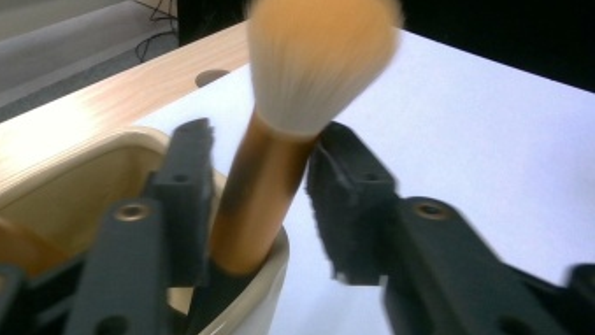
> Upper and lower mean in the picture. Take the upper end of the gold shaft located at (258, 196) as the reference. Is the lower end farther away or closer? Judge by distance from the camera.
farther away
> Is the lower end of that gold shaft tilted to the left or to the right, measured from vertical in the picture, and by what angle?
left by 22 degrees
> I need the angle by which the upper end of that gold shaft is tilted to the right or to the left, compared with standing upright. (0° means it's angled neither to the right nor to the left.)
right by 17 degrees
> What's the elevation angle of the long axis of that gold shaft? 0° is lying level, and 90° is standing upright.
61 degrees
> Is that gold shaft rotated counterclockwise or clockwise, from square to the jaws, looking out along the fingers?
CW
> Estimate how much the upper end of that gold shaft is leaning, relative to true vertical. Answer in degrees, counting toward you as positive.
-25
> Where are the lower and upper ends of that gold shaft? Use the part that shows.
(227, 272) and (287, 124)
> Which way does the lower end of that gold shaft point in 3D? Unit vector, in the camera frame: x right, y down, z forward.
(-0.38, 0.89, 0.25)
